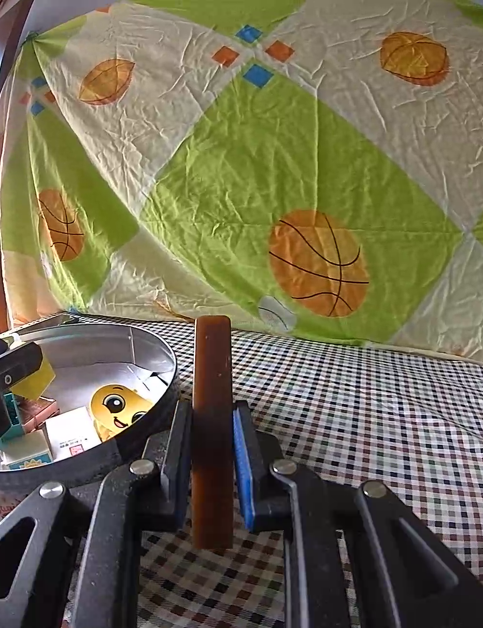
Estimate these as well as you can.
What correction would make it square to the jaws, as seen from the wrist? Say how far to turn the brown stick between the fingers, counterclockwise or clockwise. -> 0 degrees
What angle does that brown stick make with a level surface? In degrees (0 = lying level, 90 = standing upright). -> 42 degrees
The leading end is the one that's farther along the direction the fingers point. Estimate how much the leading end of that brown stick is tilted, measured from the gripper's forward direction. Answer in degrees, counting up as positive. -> 48
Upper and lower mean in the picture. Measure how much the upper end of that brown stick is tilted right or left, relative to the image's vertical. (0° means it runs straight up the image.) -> 0 degrees
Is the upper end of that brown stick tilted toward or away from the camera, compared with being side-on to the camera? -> Away
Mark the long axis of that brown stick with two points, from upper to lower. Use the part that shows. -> 211,316 and 210,549
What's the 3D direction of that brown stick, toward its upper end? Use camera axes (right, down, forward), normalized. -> [-0.05, -0.86, 0.50]
